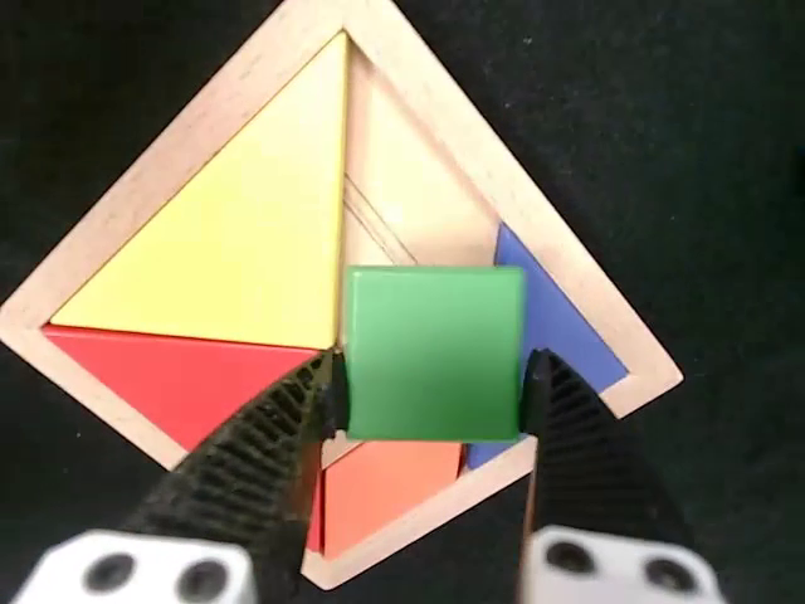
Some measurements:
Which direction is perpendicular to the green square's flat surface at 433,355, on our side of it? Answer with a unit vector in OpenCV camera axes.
[-0.07, 0.20, -0.98]
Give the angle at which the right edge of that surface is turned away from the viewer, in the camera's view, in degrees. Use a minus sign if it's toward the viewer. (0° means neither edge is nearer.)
-1
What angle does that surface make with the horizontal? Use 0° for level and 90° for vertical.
14°
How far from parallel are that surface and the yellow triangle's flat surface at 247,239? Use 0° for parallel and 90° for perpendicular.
14°
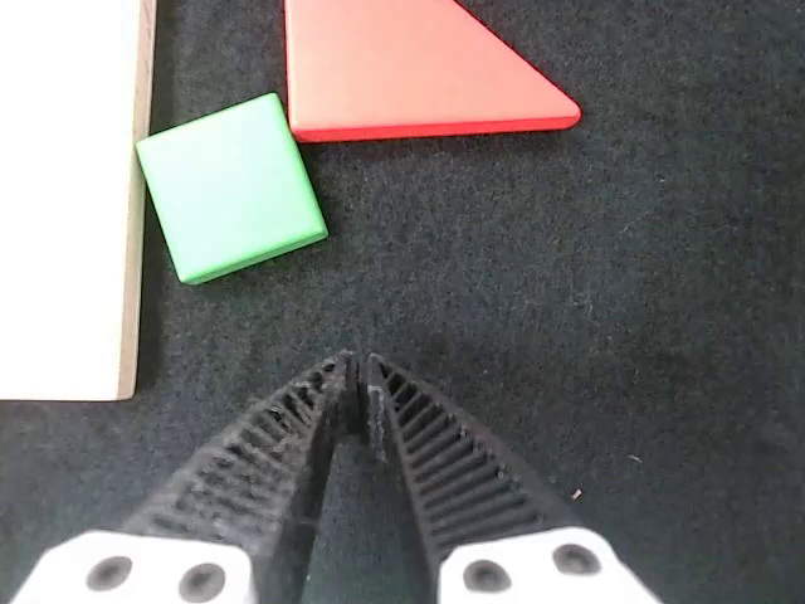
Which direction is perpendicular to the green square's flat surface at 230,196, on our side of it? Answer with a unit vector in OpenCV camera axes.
[-0.02, -0.10, -0.99]
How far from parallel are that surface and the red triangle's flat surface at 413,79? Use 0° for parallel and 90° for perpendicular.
2°
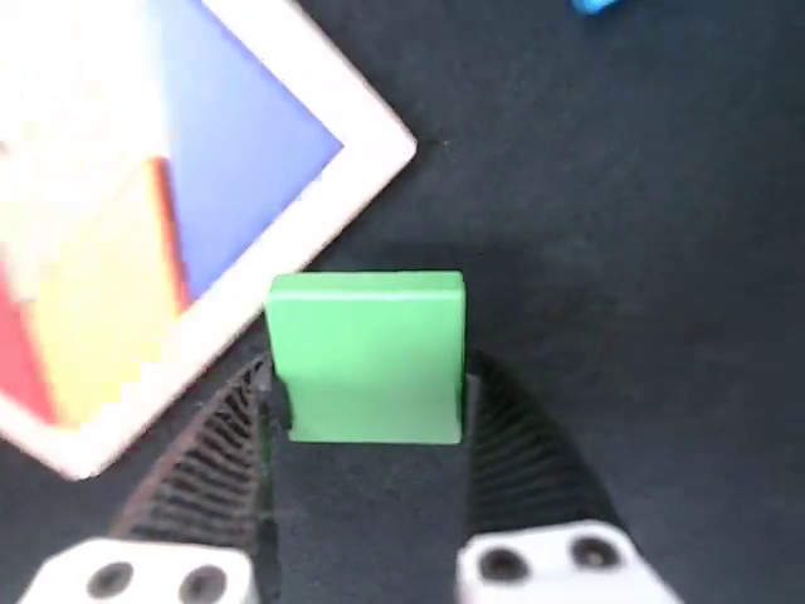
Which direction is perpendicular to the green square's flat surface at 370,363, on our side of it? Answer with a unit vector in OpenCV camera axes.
[-0.04, 0.49, -0.87]
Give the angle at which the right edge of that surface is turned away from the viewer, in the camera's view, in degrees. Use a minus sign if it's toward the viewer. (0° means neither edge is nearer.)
-6
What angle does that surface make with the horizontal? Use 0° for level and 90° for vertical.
4°
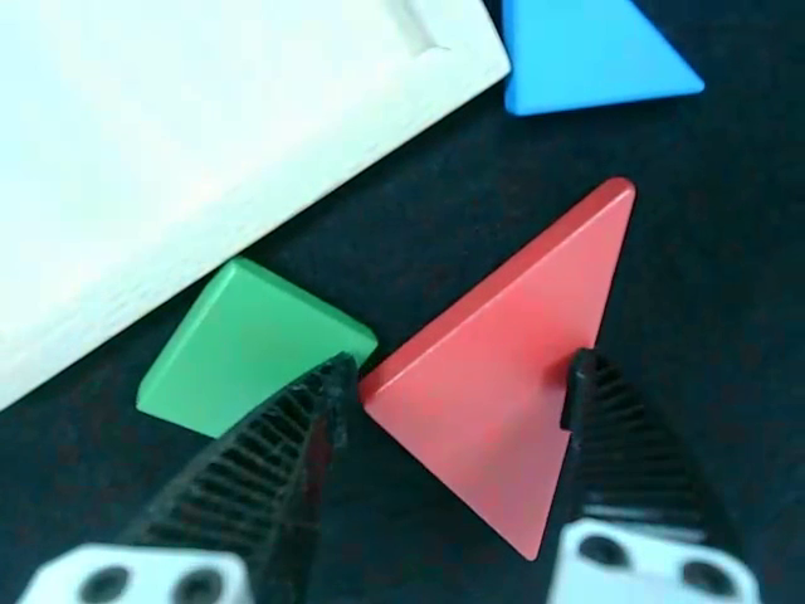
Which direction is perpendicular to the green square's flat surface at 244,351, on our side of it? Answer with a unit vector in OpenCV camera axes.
[0.11, 0.43, -0.89]
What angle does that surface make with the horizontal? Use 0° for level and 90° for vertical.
3°
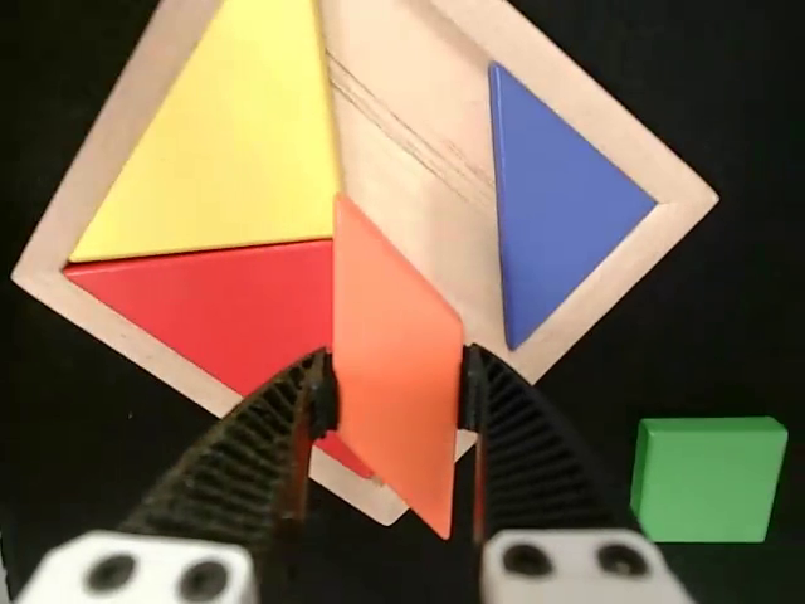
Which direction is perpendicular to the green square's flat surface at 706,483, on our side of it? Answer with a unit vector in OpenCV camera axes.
[-0.05, 0.34, -0.94]
